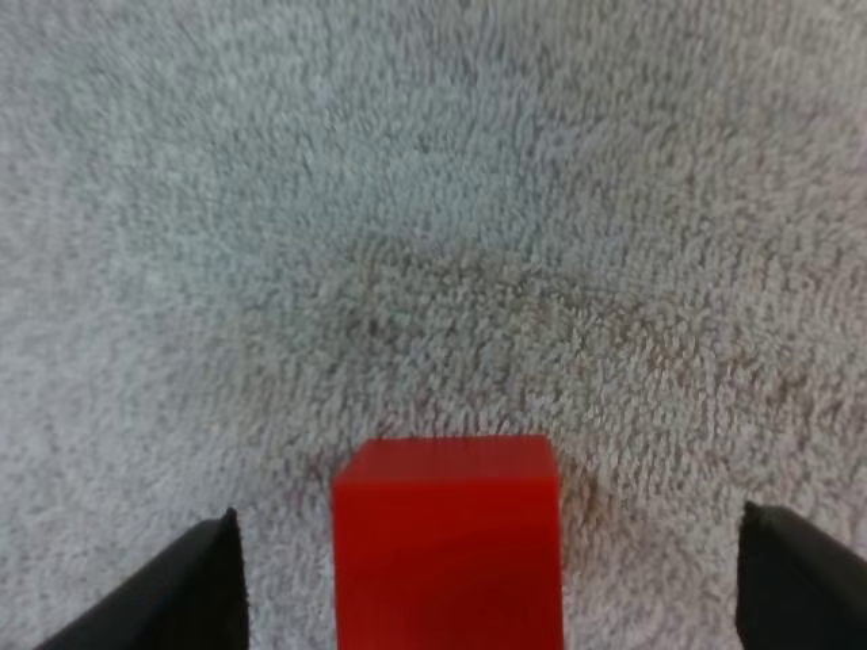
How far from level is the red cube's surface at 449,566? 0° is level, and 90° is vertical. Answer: 1 degree
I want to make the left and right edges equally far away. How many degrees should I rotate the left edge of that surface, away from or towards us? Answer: turn it towards us by 3 degrees
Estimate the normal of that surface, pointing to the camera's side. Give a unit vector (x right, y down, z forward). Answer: x=-0.06, y=0.05, z=-1.00
